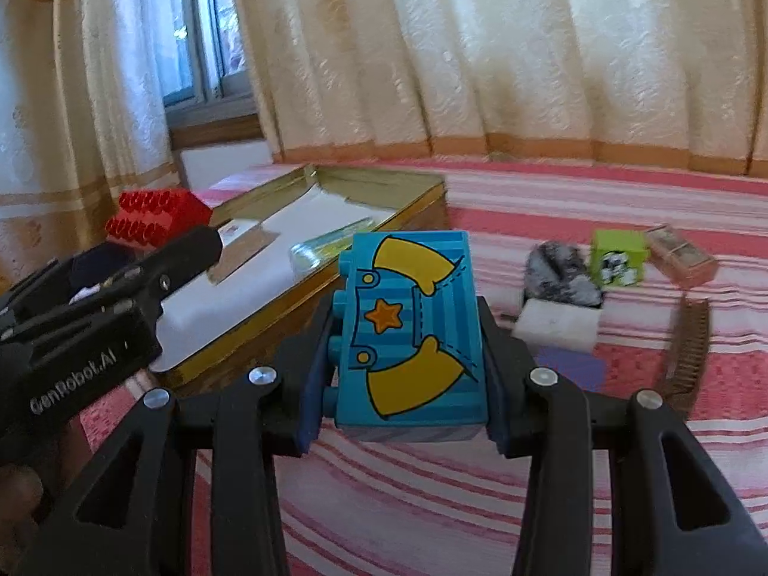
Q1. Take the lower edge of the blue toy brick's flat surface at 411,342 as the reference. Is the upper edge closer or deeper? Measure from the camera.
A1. Deeper

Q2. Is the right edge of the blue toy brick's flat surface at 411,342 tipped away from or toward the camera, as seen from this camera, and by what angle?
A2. Toward by 1 degree

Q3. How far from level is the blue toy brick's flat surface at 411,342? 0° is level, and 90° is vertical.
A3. 22 degrees

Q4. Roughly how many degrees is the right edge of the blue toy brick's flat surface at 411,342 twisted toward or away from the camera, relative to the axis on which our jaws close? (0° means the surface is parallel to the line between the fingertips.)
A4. Toward by 3 degrees

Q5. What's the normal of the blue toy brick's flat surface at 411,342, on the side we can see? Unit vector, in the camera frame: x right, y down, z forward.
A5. (-0.08, -0.54, -0.84)

